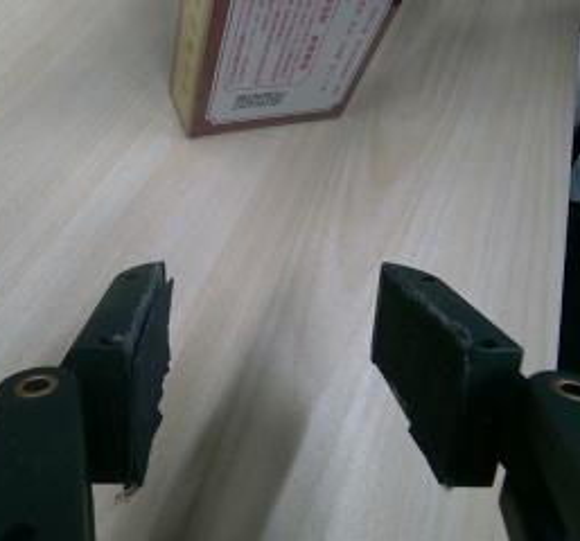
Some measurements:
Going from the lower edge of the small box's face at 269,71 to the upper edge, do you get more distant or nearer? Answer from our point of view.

Nearer

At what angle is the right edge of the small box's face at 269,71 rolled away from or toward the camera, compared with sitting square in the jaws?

Away by 19°

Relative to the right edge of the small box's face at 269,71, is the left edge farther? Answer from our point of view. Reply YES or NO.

NO

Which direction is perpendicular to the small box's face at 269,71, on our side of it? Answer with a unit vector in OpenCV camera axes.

x=0.36, y=0.86, z=-0.35

